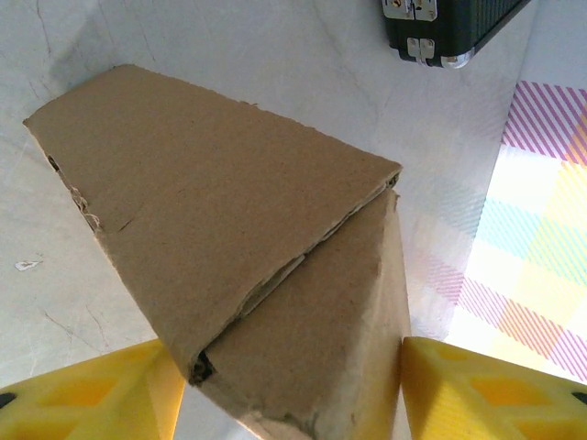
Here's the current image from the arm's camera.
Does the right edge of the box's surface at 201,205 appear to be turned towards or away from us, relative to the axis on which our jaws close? towards us
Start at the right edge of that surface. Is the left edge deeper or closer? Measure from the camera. deeper
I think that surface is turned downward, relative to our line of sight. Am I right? no
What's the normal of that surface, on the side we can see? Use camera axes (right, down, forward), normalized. (-0.19, -0.65, -0.74)
